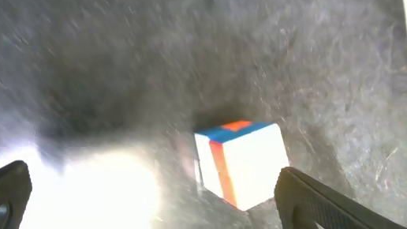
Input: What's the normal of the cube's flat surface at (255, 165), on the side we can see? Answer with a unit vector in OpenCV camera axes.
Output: x=0.42, y=0.02, z=-0.91
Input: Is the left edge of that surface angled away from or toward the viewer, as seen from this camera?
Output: toward
